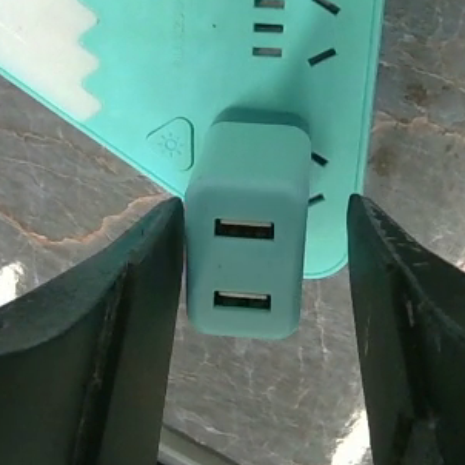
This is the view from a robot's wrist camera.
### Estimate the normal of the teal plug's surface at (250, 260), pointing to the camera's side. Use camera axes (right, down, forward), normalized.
[-0.11, 0.45, -0.89]

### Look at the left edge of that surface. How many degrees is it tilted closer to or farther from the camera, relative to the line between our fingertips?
Farther by 3 deg.

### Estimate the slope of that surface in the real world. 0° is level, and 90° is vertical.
12 deg.

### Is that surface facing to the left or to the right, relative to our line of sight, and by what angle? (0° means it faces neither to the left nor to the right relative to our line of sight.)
Left by 5 deg.

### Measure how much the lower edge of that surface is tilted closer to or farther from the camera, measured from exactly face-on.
Farther by 29 deg.

